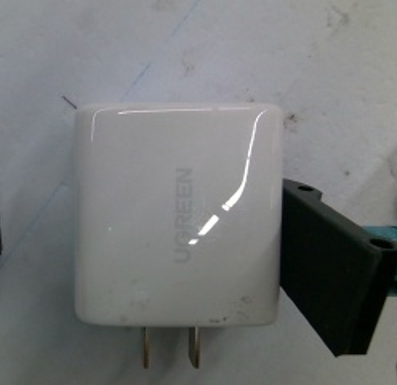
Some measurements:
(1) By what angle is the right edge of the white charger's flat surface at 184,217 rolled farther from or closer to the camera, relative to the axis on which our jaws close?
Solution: 2° closer
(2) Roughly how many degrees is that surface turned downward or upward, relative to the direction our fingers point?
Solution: 16° up
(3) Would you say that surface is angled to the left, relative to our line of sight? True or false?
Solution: False
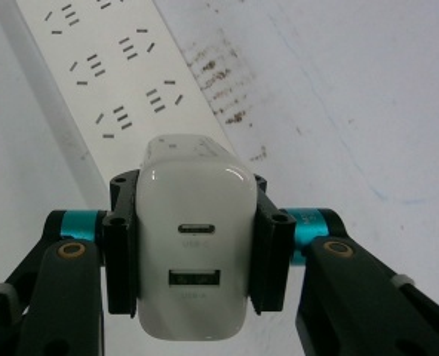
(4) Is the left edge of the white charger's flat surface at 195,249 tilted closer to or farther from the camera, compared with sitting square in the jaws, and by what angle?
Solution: 1° farther
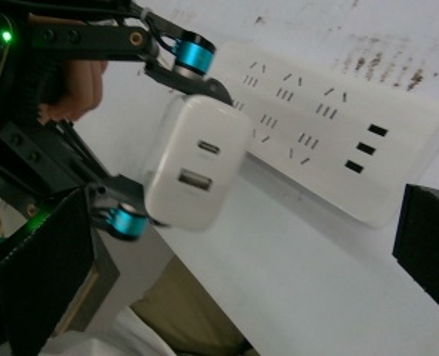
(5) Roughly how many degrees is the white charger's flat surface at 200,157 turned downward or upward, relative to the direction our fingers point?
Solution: 4° up
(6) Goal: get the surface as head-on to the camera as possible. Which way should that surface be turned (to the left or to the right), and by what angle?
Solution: Turn it 6° left
